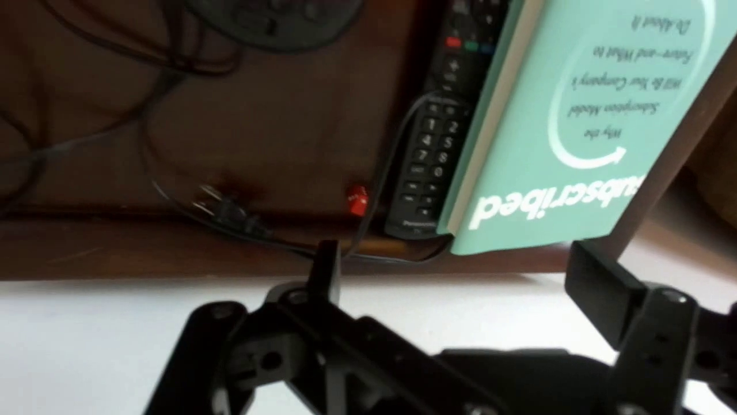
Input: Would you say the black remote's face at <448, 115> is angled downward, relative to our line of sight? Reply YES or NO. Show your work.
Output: Normal (right, down, forward): [0.17, 0.58, -0.80]
Result: YES
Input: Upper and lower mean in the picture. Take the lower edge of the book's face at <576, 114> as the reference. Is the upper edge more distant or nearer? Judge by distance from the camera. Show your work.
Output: Normal (right, down, forward): [0.33, 0.57, -0.75]
Result: nearer
